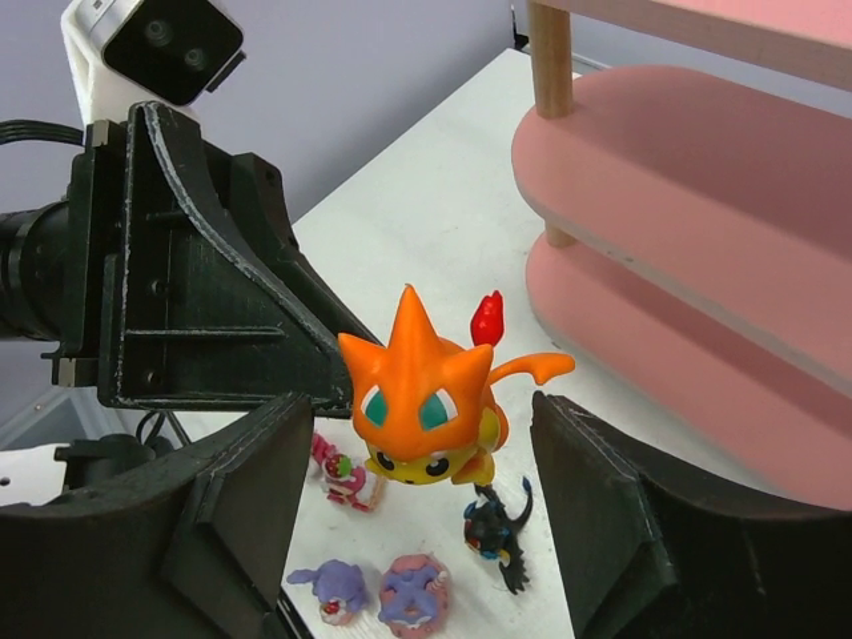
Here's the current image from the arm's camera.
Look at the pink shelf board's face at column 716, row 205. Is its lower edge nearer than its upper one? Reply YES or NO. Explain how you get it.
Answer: Normal (right, down, forward): [-0.24, -0.51, -0.82]
Result: YES
